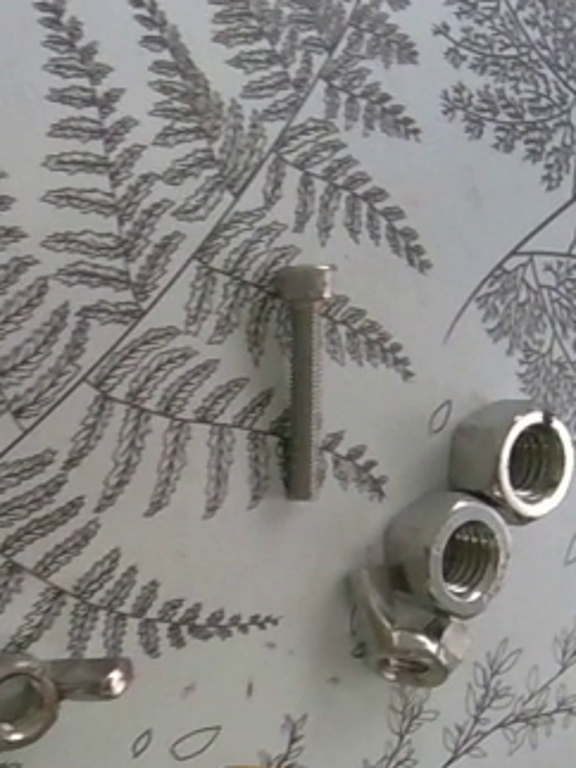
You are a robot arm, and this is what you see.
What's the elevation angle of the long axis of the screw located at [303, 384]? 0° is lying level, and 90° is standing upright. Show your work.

Ends: upper [304, 266]; lower [302, 500]
Axis, lower to upper (right, down, forward): (0.00, -0.99, -0.11)
Up: (0.61, 0.00, -0.79)
Result: 5 degrees

